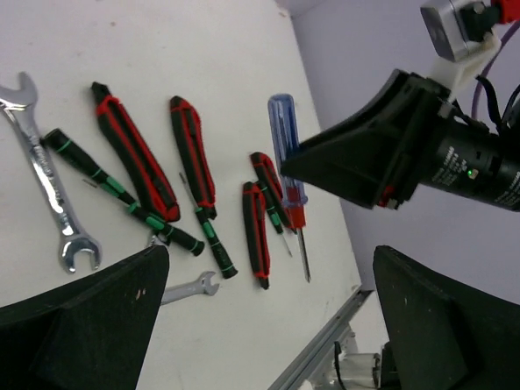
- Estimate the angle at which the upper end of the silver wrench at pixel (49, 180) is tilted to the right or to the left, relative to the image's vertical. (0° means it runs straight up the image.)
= Left by 23°.
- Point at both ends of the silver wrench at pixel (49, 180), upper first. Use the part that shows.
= (2, 73) and (88, 271)
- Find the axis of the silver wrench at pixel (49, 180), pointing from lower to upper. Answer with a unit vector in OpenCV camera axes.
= x=-0.33, y=-0.94, z=-0.06
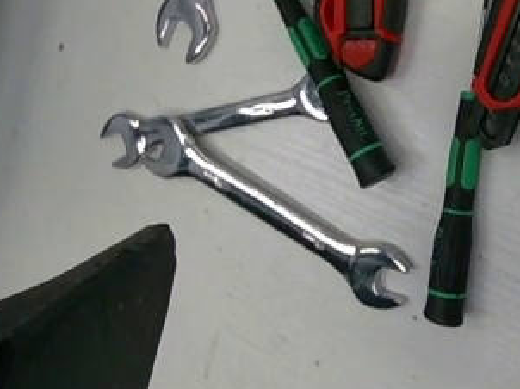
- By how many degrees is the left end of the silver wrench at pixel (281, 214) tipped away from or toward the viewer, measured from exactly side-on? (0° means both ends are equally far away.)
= Away by 24°.
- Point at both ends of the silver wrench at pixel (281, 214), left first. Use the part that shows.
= (149, 133) and (410, 292)
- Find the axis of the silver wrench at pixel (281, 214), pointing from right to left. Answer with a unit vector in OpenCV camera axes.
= x=-0.77, y=-0.47, z=0.43
